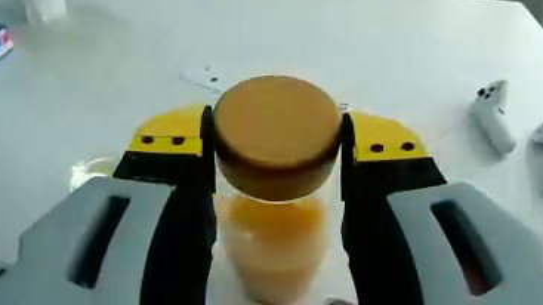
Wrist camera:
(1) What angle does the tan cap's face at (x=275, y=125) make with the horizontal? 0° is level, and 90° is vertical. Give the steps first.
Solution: Normal (right, down, forward): x=0.01, y=-0.52, z=-0.85
Up: x=0.01, y=-0.64, z=-0.76
Result: 9 degrees
